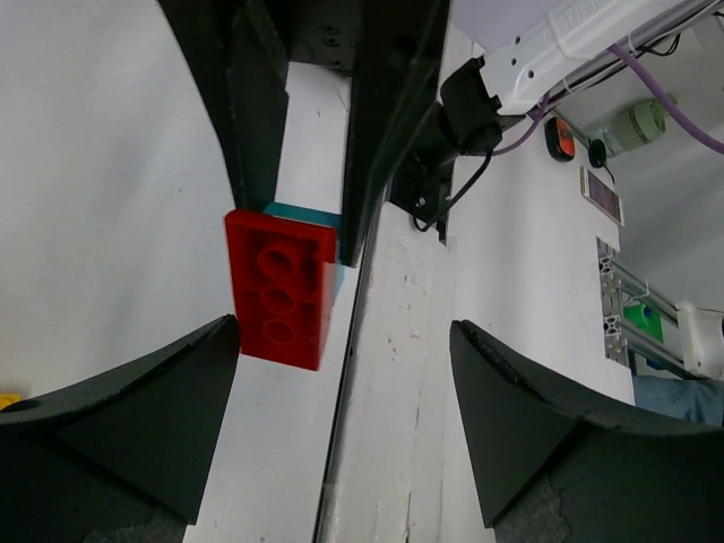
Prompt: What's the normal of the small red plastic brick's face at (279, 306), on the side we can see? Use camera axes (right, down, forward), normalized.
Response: x=-0.16, y=0.62, z=-0.77

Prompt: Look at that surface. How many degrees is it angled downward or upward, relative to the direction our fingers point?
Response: 11 deg up

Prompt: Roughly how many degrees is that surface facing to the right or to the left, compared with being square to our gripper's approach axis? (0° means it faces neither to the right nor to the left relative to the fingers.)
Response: 9 deg left

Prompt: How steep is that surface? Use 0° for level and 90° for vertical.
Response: 71 deg

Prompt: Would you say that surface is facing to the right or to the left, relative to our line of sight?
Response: Left

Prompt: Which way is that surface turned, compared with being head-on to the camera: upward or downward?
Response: Down

